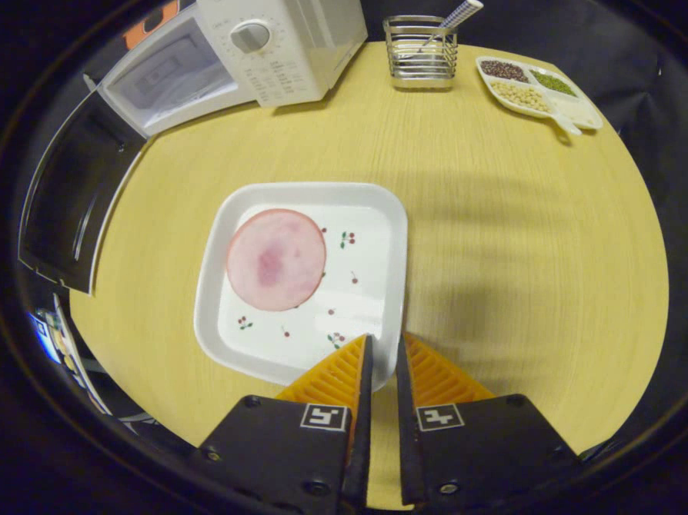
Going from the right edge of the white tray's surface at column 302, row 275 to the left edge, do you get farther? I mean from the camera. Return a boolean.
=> True
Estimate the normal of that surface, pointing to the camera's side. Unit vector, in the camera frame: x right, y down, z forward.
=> (-0.20, -0.22, -0.96)
